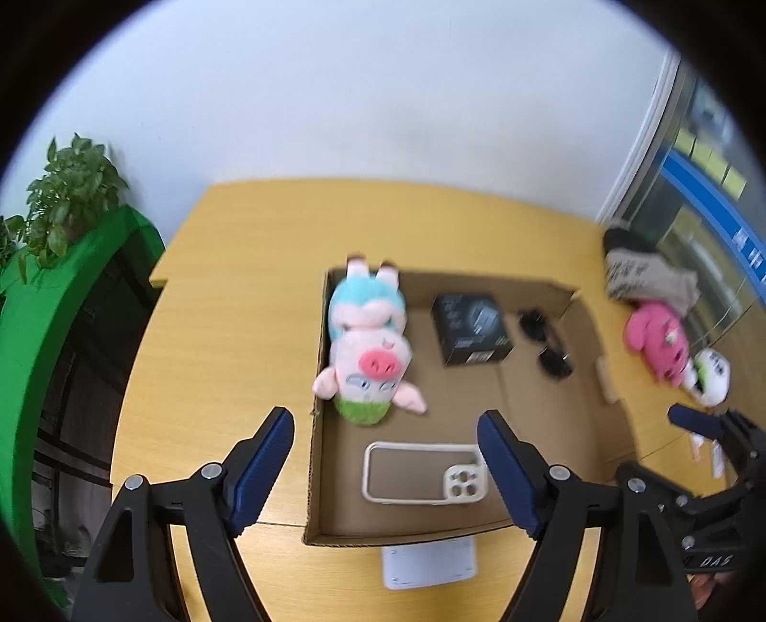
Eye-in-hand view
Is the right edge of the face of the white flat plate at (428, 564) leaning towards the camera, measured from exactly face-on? no
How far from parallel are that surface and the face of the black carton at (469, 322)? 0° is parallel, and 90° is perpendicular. 0°
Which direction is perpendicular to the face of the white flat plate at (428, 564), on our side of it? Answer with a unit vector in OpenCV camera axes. (0.10, -0.60, -0.80)
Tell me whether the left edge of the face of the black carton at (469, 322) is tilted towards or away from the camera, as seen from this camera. towards
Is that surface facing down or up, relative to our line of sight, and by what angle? up by 36°
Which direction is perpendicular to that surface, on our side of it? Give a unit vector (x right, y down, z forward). (0.10, -0.59, -0.80)
